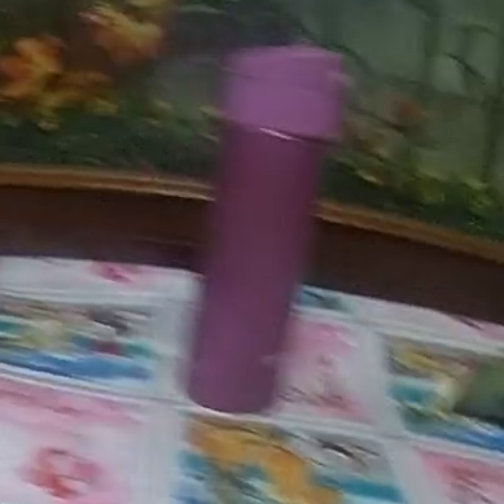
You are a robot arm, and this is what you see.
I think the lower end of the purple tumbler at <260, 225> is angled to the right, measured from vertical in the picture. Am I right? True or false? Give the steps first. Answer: Ends: lower <226, 412>; upper <290, 42>
Result: False
